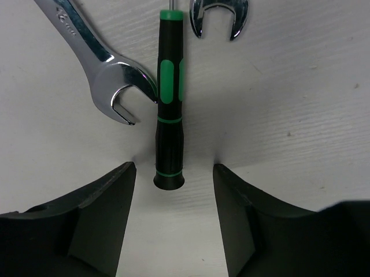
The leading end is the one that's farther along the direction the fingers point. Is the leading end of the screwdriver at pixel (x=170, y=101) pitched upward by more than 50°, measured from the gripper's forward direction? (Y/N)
Y
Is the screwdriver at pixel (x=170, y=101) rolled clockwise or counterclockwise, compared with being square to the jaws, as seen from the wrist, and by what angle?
2° CW
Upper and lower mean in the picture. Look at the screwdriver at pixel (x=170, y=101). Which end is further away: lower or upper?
lower
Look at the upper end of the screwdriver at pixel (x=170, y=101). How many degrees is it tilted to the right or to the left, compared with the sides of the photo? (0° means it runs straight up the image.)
1° right
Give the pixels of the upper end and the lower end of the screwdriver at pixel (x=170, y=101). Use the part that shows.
(x=171, y=0) and (x=169, y=190)
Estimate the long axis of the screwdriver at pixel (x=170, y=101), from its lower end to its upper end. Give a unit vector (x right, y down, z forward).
(0.04, -0.86, -0.50)
